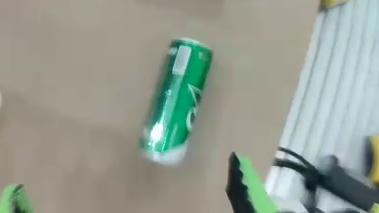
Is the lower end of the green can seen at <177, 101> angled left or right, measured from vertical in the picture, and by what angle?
17° left
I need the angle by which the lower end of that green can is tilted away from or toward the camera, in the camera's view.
5° toward
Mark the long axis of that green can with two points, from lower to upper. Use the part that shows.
<158, 161> and <196, 40>
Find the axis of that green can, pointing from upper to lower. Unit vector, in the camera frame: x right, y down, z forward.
x=-0.29, y=0.95, z=-0.08
